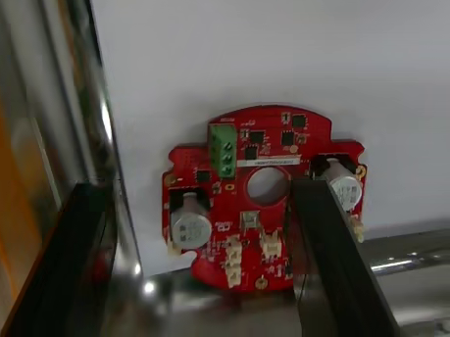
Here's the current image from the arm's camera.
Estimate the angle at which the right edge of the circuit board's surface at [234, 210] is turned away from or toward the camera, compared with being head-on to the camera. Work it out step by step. Normal (right, down, forward): (0.15, 0.50, -0.85)
Result: Away from the camera by 12 deg
